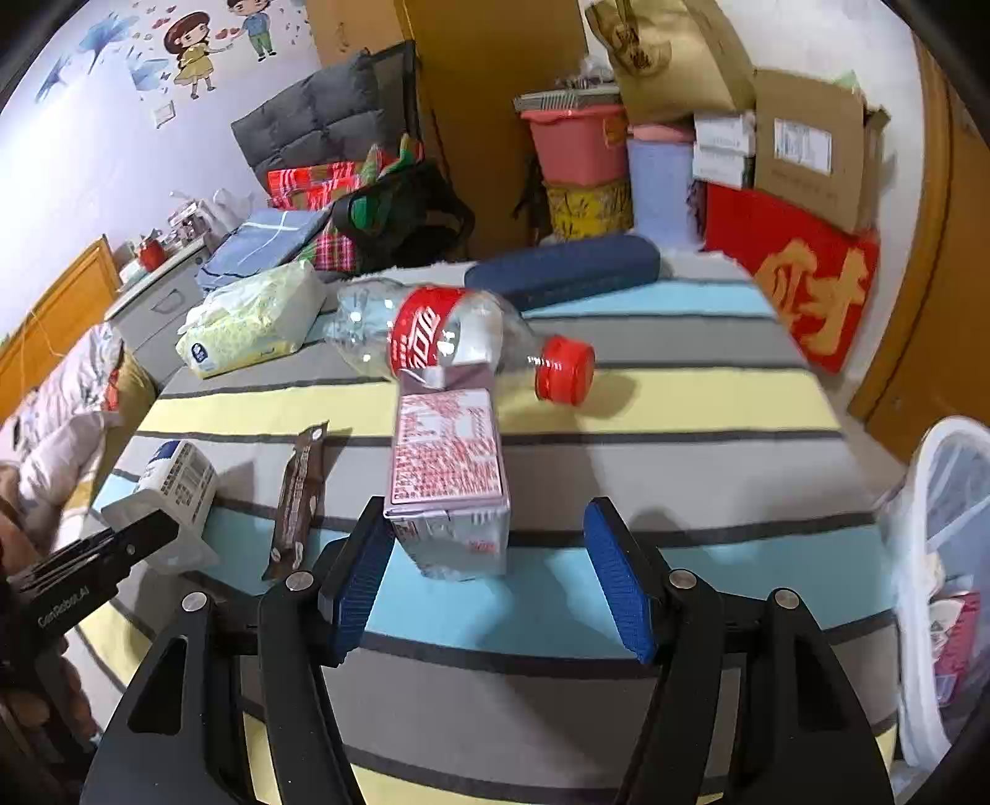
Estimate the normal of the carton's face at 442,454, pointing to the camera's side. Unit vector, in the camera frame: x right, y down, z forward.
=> [-0.07, -0.69, -0.72]
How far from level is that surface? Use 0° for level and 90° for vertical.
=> 6 degrees
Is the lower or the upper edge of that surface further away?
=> Upper
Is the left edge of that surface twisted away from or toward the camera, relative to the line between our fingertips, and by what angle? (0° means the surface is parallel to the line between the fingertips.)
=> 5 degrees away
